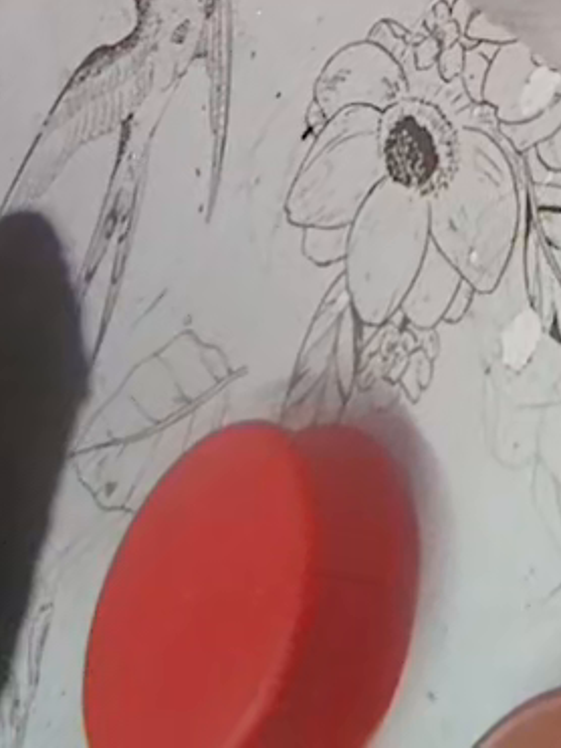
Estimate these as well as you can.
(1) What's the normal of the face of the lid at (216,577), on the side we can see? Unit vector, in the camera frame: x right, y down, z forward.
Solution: (-0.68, -0.26, -0.69)
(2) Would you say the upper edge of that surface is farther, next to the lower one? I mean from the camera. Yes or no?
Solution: yes
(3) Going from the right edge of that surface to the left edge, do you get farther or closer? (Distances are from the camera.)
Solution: farther
